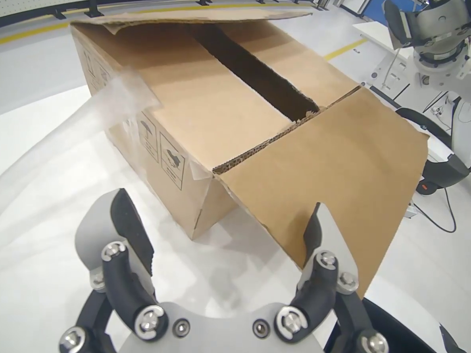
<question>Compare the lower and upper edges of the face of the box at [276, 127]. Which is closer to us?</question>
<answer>lower</answer>
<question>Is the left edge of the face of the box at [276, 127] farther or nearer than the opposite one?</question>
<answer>nearer</answer>
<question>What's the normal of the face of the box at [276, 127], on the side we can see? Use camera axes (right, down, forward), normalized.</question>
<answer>(0.29, -0.56, -0.78)</answer>
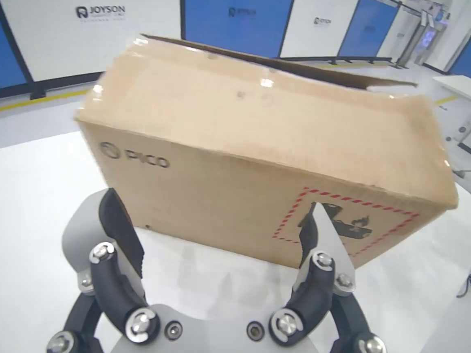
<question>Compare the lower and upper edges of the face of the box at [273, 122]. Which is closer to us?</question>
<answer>lower</answer>
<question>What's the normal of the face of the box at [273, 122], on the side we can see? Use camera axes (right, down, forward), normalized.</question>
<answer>(0.15, -0.51, -0.85)</answer>
